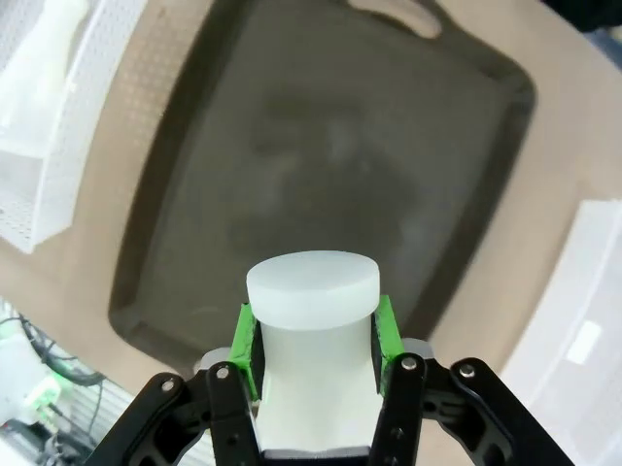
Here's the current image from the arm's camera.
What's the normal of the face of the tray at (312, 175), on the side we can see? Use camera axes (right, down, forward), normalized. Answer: x=-0.06, y=0.20, z=-0.98
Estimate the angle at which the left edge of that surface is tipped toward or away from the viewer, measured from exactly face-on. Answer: Away from the viewer by 3°.
